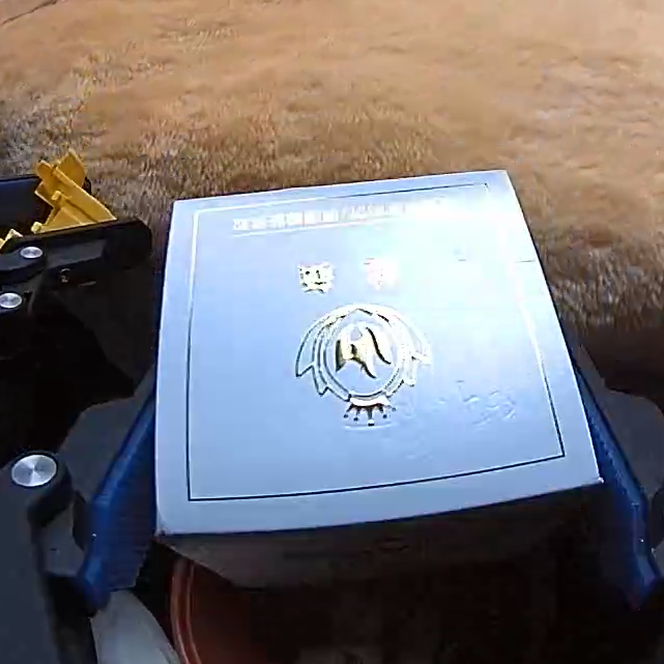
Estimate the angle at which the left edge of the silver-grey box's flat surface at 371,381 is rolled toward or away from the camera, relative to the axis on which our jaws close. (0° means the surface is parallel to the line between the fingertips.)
3° away
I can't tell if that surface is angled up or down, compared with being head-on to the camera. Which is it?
up
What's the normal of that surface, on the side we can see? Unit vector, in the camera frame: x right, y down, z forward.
(-0.09, -0.50, -0.86)
